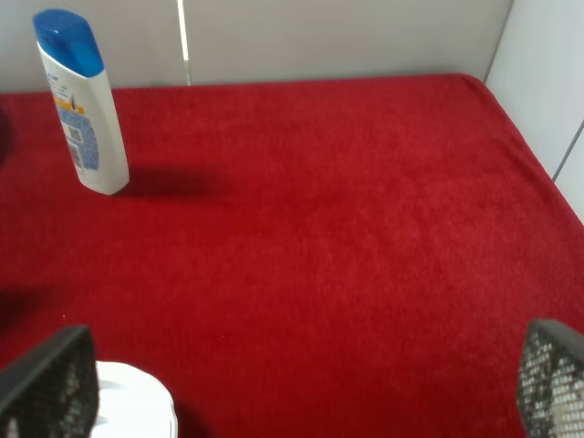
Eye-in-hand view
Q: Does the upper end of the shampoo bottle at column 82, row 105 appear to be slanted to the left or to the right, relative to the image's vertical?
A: Left.
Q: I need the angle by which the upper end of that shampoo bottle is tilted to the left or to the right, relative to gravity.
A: 1 deg left.
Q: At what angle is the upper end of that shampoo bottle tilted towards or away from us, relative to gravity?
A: 1 deg away.
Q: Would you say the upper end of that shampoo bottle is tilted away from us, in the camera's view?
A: No.
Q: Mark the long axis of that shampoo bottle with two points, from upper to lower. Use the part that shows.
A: column 53, row 8 and column 109, row 194
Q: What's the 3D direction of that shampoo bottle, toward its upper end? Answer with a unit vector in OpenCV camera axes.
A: x=0.02, y=-0.69, z=-0.72
